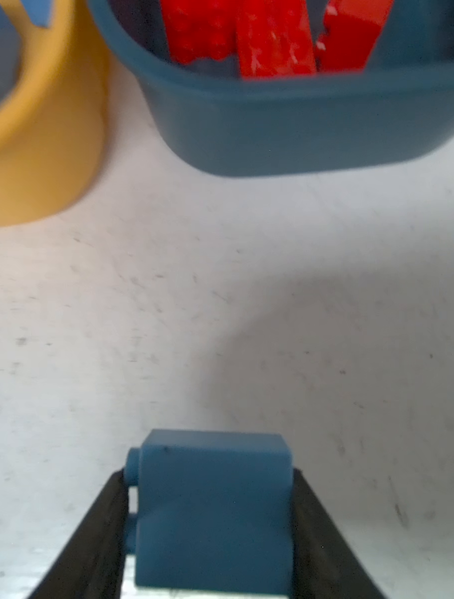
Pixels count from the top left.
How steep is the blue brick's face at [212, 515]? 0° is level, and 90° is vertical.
2 deg
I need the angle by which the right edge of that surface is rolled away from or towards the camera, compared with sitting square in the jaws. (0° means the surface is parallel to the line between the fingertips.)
3 deg towards
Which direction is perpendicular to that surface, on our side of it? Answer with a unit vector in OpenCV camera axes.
x=0.02, y=-0.16, z=-0.99
